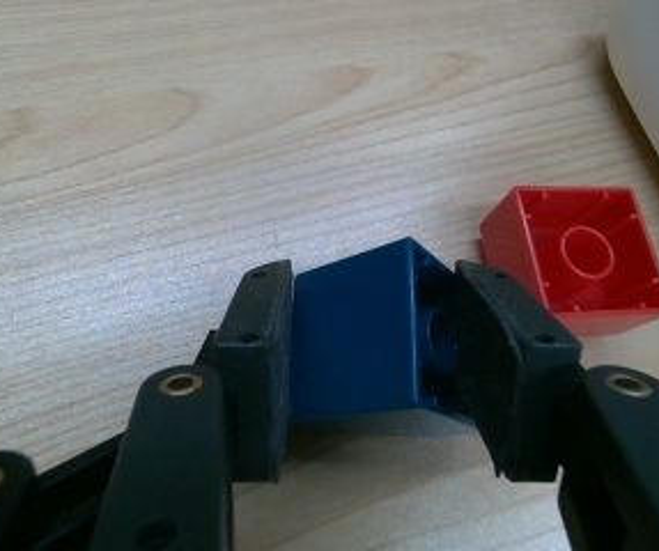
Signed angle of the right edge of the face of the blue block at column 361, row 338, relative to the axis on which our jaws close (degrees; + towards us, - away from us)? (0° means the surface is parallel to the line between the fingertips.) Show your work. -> Normal (right, down, forward): (-0.57, -0.32, -0.76)
Line between the fingertips: (1.00, 0.00, 0.01)
Result: 35
